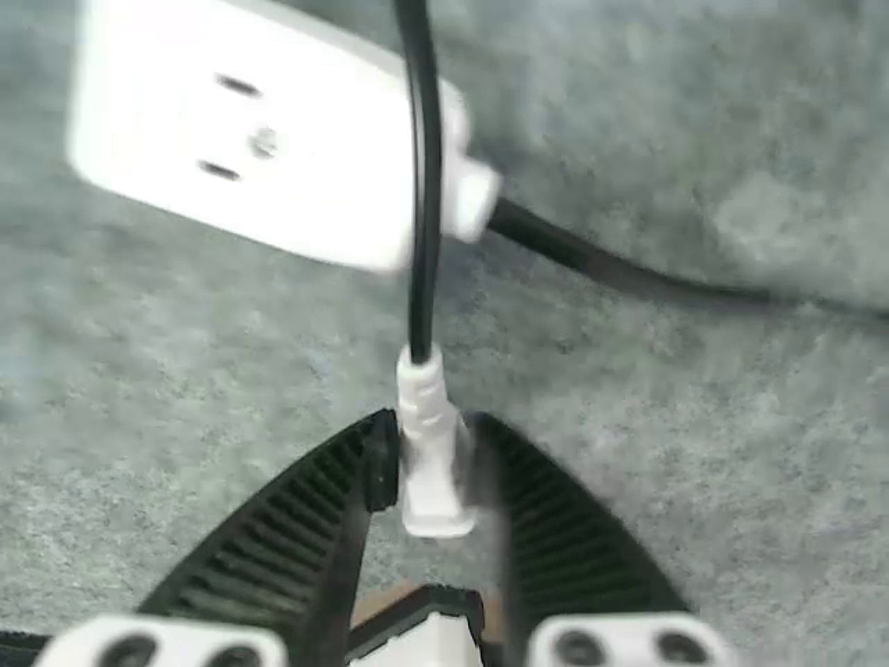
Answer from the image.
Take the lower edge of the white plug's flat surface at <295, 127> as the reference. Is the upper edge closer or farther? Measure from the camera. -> Closer
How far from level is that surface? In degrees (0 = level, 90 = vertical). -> 8°
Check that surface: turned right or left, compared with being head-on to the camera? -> Left
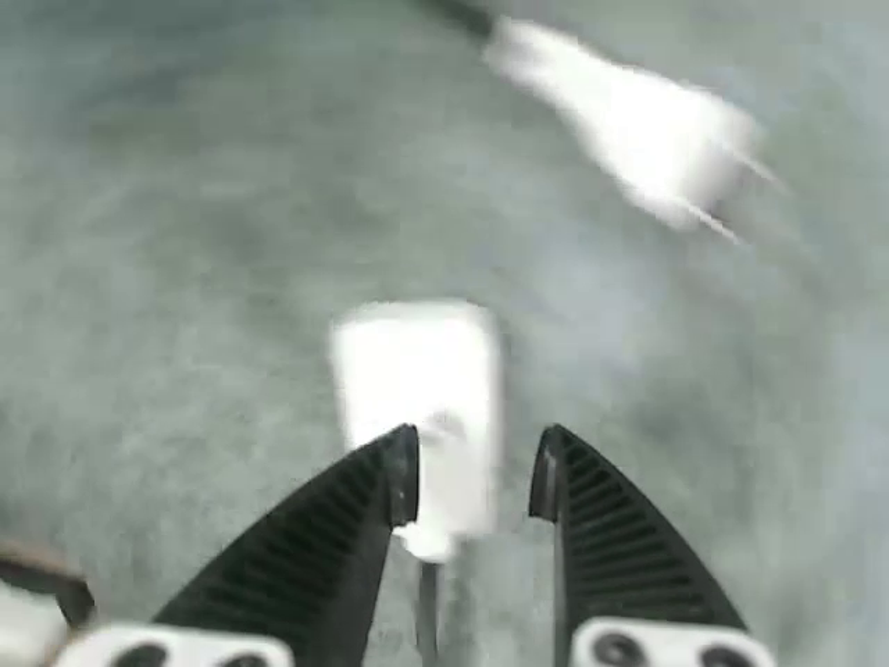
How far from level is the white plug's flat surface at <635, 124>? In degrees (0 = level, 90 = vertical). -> 1°
